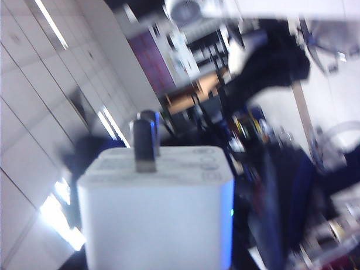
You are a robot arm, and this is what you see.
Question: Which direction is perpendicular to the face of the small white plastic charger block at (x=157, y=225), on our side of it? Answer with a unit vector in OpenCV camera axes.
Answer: [-0.01, 0.06, -1.00]

